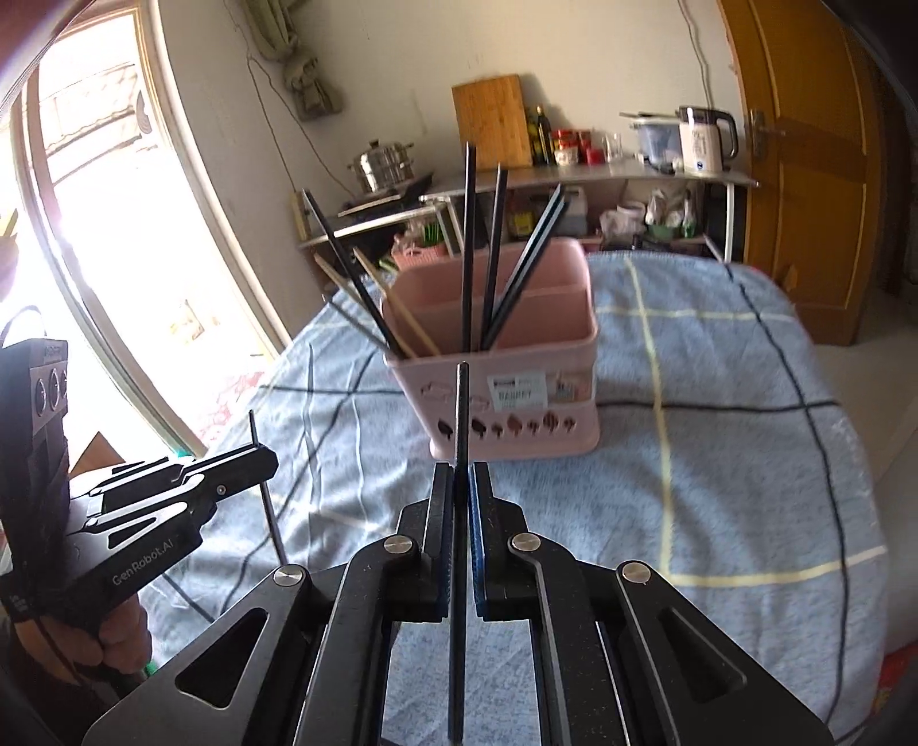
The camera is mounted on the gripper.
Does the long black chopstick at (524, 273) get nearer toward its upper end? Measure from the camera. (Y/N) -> Y
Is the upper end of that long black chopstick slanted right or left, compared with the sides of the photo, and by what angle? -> right by 28 degrees
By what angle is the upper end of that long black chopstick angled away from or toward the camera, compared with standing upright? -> toward the camera by 5 degrees
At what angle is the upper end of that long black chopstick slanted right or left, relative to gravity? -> right by 35 degrees
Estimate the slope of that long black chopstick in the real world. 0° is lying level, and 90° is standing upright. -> 55 degrees
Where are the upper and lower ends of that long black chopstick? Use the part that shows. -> (564, 197) and (483, 350)
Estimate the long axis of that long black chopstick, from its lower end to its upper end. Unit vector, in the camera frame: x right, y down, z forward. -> x=0.33, y=-0.66, z=-0.68
